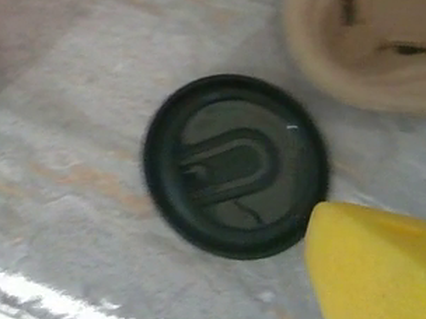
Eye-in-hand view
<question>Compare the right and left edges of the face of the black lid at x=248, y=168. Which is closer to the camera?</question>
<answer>Left.</answer>
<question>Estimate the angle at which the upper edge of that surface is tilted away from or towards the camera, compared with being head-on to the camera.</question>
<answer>Away by 4 deg.</answer>
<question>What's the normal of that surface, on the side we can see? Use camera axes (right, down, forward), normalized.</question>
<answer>(0.12, -0.07, -0.99)</answer>
